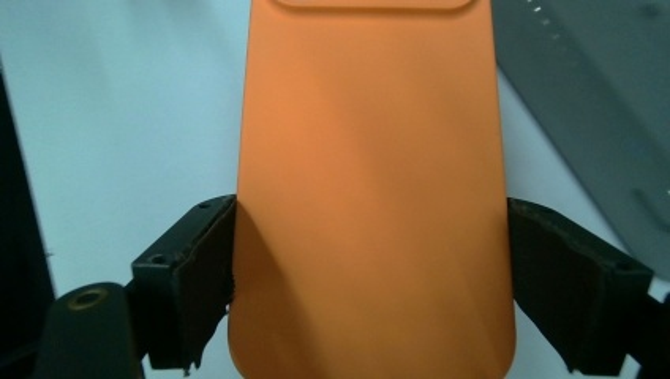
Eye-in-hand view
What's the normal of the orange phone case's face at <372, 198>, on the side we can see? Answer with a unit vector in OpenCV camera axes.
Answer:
(-0.02, -0.19, -0.98)
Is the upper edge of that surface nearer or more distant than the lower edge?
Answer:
more distant
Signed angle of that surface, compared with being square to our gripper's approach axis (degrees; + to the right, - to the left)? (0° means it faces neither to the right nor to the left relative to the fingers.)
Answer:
-2
